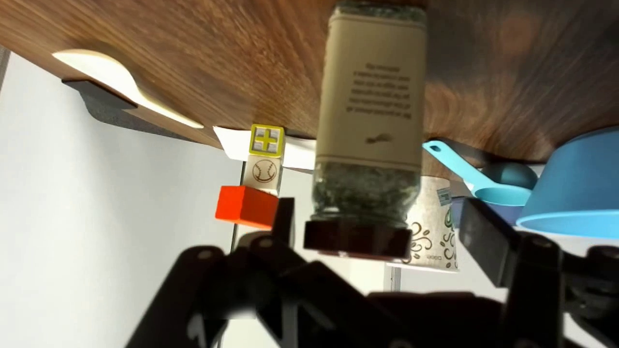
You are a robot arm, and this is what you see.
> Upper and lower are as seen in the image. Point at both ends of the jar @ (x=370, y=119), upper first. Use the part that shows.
(x=380, y=2) and (x=361, y=225)
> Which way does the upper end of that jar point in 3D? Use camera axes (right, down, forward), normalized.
(0.11, -0.97, 0.21)
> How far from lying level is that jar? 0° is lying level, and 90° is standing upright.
89°
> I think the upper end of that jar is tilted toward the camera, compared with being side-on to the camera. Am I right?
no
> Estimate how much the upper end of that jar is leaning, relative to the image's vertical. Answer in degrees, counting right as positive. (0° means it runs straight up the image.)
5
